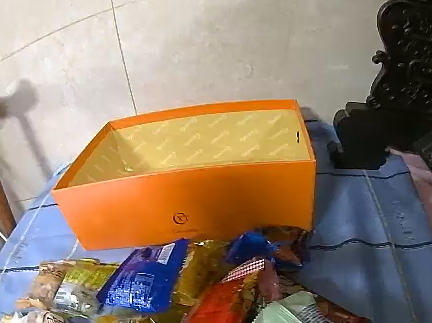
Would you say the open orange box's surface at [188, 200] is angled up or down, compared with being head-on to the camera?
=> Down
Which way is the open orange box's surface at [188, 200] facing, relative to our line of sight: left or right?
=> Left
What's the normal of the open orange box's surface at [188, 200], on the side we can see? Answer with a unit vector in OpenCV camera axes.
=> (-0.10, 0.51, -0.85)
